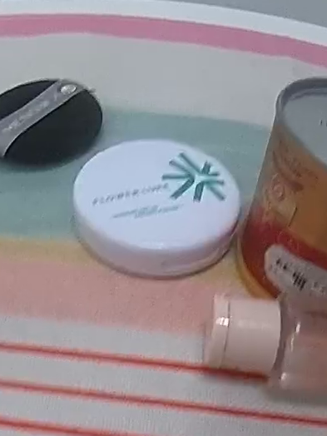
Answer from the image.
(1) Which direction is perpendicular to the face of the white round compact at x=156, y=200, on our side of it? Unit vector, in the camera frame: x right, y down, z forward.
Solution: (0.08, -0.68, -0.73)
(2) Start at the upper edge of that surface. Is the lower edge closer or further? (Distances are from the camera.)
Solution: Closer.
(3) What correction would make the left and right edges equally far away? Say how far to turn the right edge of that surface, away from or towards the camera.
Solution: Turn it towards the camera by 6 degrees.
